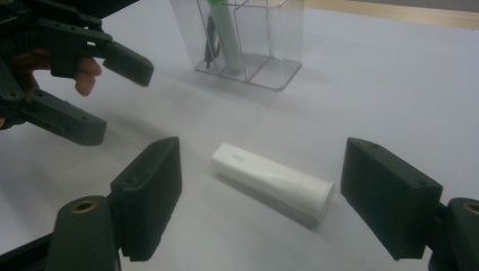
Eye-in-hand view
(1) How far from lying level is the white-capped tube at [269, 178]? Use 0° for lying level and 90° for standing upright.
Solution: 4°.
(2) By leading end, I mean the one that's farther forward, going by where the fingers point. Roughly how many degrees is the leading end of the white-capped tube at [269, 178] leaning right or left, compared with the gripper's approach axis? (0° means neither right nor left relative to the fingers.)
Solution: Left by 53°.
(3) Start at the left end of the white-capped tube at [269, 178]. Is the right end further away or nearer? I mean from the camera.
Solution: Nearer.
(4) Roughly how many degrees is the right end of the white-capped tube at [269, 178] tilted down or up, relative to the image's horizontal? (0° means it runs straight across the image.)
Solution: Down by 24°.
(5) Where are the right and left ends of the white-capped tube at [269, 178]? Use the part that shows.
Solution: [329, 204] and [214, 153]
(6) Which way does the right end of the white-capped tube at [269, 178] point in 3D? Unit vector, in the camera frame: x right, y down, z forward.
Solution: [0.79, 0.29, -0.54]
